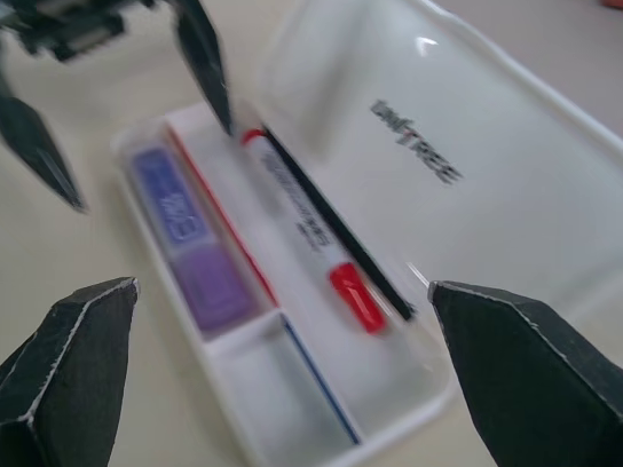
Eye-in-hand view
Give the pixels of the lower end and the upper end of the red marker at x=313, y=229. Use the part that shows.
x=378, y=331 and x=250, y=129
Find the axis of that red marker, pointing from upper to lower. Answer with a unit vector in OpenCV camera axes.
[0.47, 0.76, -0.45]
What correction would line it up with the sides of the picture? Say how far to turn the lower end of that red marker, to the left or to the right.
Turn it left by 32 degrees.
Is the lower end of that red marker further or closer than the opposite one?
Closer.
